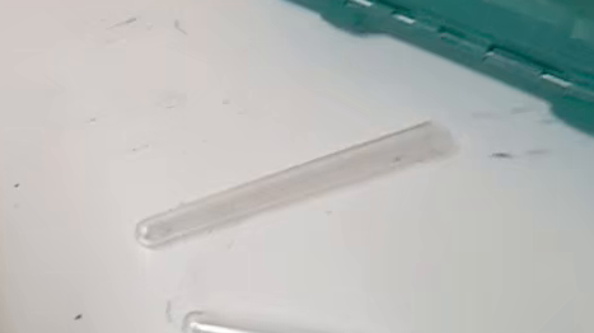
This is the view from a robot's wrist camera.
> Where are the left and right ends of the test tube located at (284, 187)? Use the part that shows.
(136, 236) and (449, 133)
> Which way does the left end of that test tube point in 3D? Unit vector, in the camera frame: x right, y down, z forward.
x=-0.92, y=0.30, z=-0.26
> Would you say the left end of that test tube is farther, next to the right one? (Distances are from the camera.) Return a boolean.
false
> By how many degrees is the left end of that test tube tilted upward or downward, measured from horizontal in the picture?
18° down
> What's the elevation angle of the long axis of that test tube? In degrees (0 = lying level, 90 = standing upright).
0°
